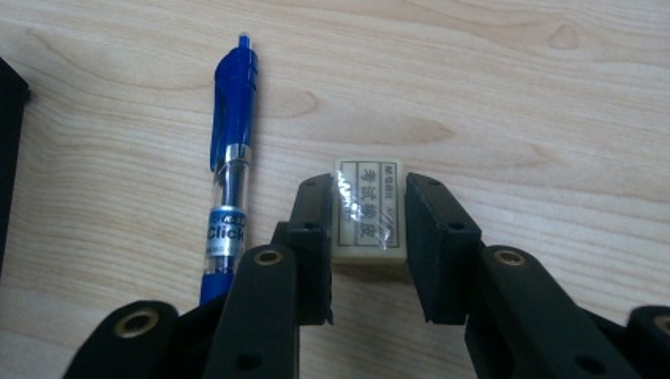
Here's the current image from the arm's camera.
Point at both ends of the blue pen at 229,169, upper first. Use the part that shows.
239,33 and 221,303
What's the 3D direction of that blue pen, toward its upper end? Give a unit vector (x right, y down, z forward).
(-0.06, -0.92, 0.39)
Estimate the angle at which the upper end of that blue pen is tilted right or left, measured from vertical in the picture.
4° right
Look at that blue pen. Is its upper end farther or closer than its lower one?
Farther
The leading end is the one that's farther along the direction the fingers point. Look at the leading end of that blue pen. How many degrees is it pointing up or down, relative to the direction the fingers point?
49° up
